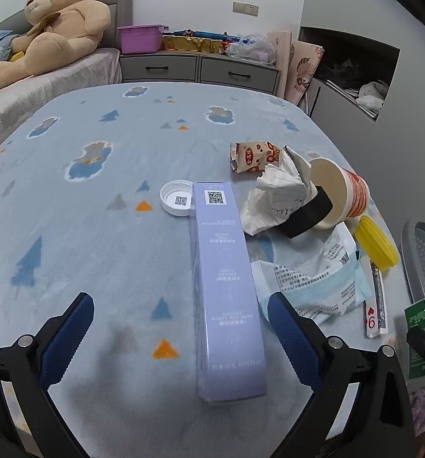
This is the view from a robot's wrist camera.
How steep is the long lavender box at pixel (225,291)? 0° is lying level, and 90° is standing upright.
1 degree

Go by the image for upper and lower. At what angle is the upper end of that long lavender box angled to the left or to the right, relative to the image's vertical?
7 degrees left

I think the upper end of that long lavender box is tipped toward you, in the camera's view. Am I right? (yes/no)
No

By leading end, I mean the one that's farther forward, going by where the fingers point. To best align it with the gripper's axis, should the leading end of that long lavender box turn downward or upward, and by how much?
Turn it 40 degrees down

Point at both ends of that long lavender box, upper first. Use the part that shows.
(208,180) and (234,401)

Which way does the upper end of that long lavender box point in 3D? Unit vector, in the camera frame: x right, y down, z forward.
x=-0.11, y=-0.79, z=0.60

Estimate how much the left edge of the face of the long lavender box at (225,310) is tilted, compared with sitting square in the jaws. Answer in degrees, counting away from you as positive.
1

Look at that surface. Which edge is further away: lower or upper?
Upper

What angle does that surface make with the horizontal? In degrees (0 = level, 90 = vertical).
2 degrees

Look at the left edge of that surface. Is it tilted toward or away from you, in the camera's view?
Toward

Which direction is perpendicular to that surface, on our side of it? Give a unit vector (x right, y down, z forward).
x=0.12, y=-0.61, z=-0.78

